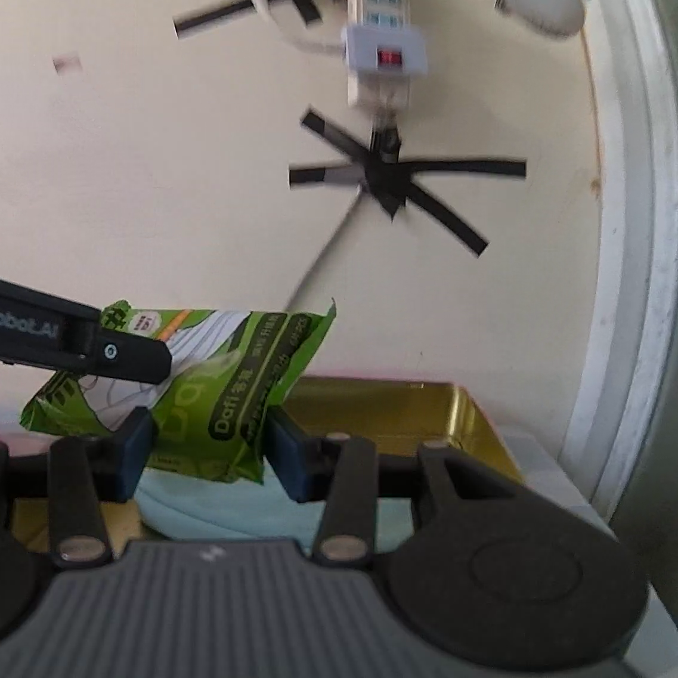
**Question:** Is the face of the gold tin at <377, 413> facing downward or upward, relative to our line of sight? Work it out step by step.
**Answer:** Normal (right, down, forward): [-0.04, 0.21, -0.98]
Result: Downward.

